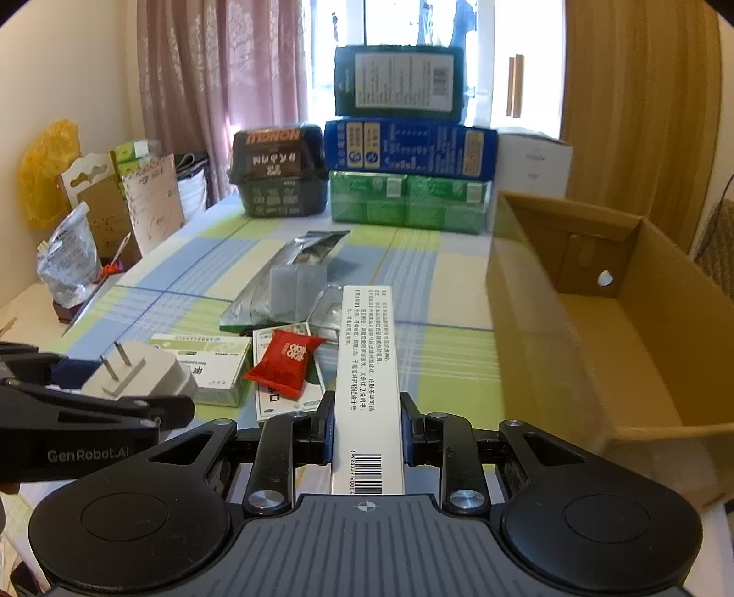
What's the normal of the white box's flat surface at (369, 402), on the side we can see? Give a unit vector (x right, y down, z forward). (-0.02, -0.75, -0.66)
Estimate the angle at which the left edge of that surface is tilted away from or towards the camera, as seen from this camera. Away by 1°
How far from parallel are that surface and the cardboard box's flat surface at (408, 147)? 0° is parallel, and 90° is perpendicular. 82°
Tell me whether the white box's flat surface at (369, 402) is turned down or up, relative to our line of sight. Up
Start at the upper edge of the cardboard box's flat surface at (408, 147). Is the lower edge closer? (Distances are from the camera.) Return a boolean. False
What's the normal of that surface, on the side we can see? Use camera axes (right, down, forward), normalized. (-0.22, 0.54, -0.81)
